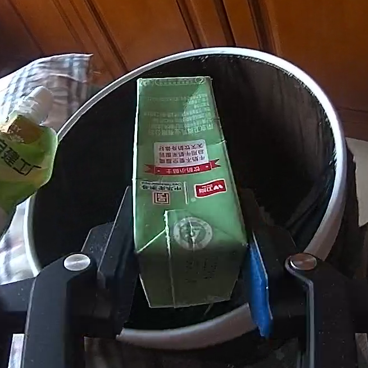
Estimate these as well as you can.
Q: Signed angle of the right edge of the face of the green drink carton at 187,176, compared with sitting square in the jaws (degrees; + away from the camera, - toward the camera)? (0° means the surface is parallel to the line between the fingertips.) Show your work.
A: Normal (right, down, forward): x=-0.03, y=-0.64, z=-0.77
Line between the fingertips: x=1.00, y=0.00, z=0.00
Result: -2
